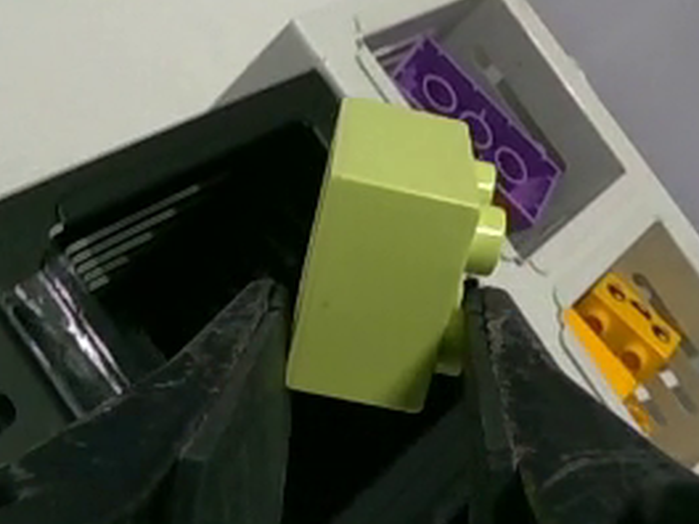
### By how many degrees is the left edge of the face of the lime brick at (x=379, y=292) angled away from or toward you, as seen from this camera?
0 degrees

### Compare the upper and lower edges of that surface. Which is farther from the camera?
Lower

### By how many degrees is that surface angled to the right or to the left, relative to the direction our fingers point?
Right by 2 degrees

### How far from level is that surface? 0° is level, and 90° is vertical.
66 degrees

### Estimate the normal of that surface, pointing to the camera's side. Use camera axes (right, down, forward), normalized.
(-0.03, 0.46, -0.88)

